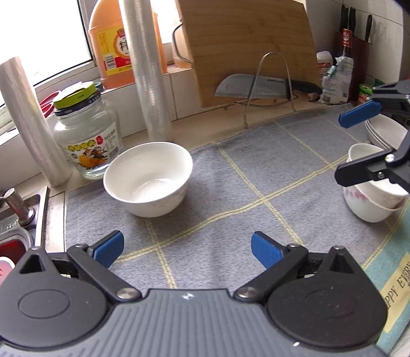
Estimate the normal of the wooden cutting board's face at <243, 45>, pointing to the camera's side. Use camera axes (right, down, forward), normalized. [0.39, 0.33, -0.86]
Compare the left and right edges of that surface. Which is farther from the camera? right
